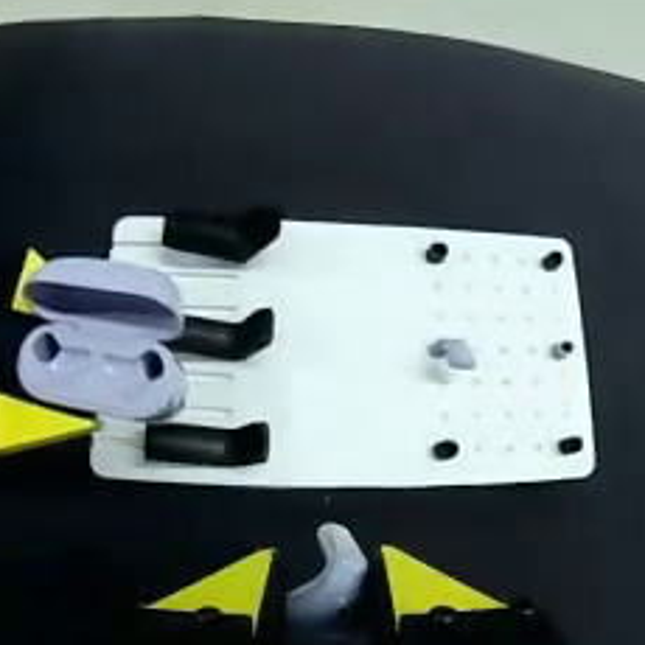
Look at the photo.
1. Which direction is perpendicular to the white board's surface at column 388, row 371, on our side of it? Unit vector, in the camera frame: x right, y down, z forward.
(0.10, -0.31, -0.95)
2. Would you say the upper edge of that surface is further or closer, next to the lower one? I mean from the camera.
further
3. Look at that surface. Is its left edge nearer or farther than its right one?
nearer
